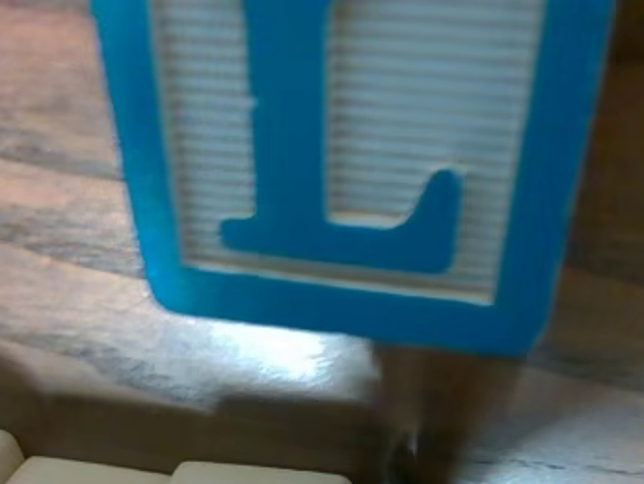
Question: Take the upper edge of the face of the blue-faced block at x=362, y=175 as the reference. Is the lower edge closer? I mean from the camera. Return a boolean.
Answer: false

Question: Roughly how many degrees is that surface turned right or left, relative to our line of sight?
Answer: left by 11°

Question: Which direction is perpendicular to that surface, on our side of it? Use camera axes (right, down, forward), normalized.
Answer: (-0.24, 0.39, -0.89)

